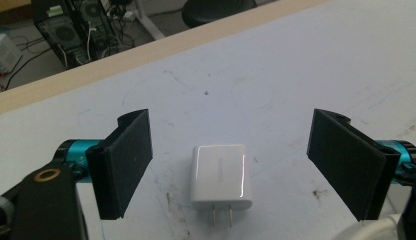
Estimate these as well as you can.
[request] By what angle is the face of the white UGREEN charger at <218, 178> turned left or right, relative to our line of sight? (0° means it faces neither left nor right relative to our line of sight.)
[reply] left by 2°
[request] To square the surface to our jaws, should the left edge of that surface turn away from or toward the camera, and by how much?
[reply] turn it toward the camera by 3°
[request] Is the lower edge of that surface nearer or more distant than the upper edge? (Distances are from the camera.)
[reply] nearer
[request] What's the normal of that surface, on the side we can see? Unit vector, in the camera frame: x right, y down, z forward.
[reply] [-0.07, -0.64, -0.76]
